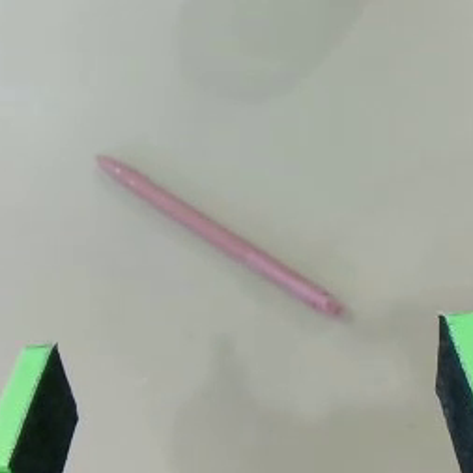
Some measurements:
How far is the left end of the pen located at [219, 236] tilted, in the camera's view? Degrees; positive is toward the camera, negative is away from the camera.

-23

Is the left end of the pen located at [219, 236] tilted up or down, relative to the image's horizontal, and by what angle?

32 deg up.

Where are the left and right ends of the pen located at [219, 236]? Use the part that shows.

[97, 158] and [343, 312]

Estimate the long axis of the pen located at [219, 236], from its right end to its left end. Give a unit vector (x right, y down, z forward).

[-0.80, -0.49, 0.35]

